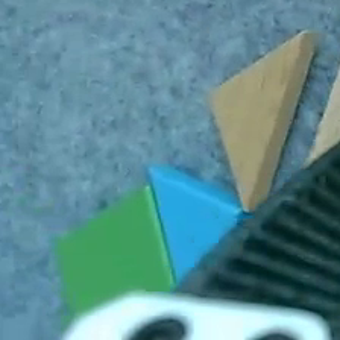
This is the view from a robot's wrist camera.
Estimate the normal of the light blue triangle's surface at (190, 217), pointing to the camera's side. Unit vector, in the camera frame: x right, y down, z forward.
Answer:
x=-0.68, y=-0.03, z=-0.73
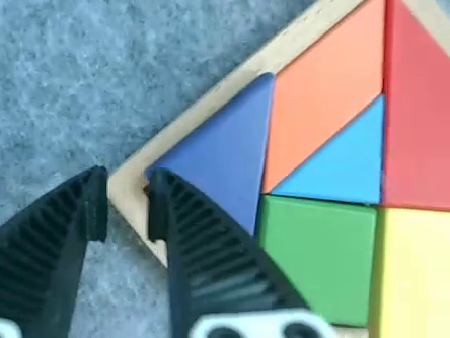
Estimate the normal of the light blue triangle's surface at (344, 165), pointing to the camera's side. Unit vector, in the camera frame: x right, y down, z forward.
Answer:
x=0.22, y=0.06, z=-0.98
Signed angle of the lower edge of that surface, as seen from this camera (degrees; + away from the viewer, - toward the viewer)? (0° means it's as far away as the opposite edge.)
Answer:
2
